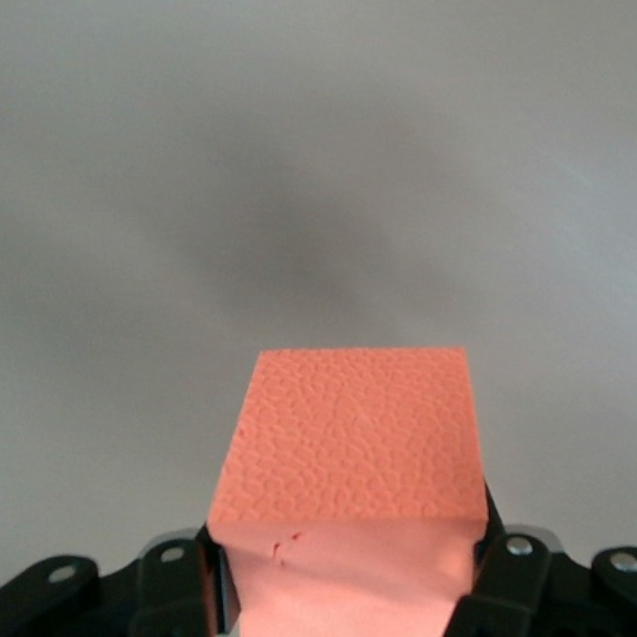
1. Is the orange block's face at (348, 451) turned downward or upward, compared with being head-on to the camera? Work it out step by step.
Normal (right, down, forward): x=-0.07, y=-0.84, z=-0.54
Result: upward
